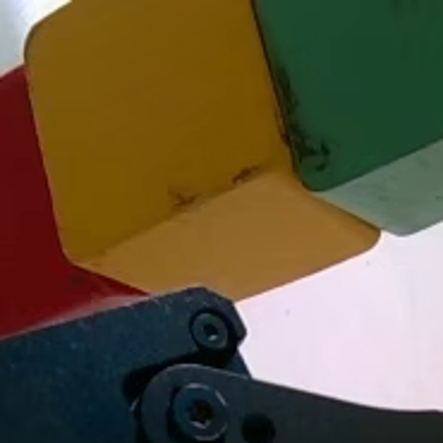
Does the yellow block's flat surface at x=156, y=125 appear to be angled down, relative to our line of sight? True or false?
False
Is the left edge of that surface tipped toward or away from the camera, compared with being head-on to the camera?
Away from the camera
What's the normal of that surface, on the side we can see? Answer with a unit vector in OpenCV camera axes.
[-0.47, -0.27, -0.84]
